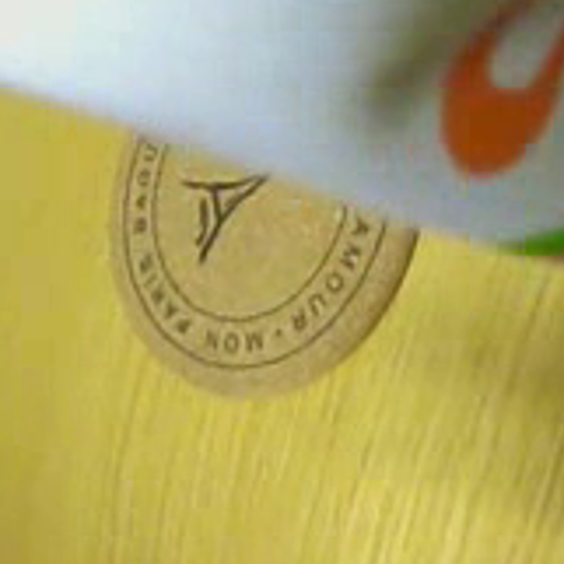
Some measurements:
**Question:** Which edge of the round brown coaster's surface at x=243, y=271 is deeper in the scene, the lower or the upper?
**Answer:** the upper edge

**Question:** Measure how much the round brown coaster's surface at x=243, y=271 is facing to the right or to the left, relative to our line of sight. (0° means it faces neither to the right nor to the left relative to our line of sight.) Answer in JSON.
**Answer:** {"direction": "left", "degrees": 43}

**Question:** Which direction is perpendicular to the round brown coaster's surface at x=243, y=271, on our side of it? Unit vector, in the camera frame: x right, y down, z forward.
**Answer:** [-0.65, -0.12, -0.75]

